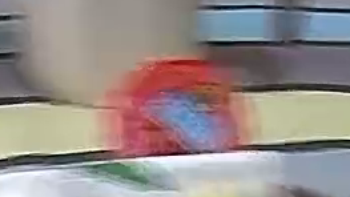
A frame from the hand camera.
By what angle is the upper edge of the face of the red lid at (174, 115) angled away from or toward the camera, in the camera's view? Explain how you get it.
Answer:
Normal (right, down, forward): (0.36, -0.01, -0.93)
Result: 0°
